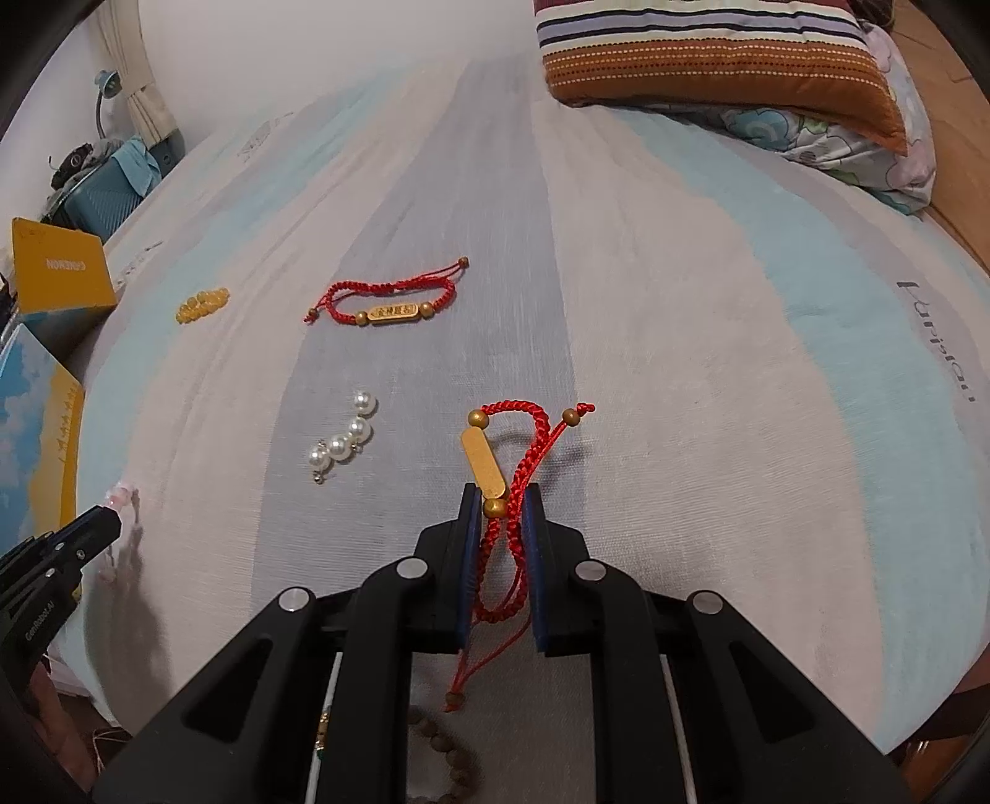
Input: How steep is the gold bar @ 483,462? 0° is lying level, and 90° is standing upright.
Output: 9°
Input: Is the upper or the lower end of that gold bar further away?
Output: upper
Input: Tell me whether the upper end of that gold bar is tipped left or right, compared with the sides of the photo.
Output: left
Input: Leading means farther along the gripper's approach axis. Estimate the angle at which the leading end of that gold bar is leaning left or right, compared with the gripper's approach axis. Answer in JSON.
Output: {"direction": "left", "degrees": 21}
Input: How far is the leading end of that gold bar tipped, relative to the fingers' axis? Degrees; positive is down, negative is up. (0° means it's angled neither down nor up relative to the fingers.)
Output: -30
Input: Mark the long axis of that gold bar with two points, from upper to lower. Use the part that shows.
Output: 469,426 and 496,498
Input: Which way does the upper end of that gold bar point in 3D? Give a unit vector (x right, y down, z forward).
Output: x=-0.30, y=-0.67, z=0.68
